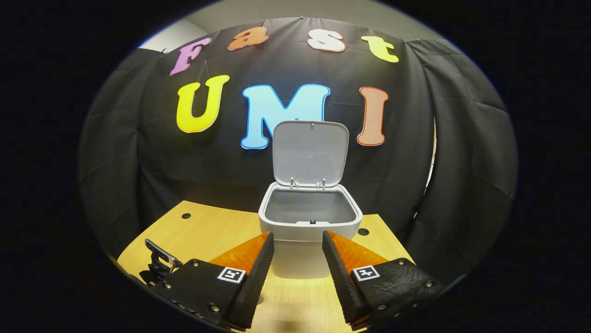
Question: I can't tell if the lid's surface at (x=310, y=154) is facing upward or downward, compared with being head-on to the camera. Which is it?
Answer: down

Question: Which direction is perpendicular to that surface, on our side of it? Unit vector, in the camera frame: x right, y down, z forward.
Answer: x=-0.04, y=0.34, z=-0.94

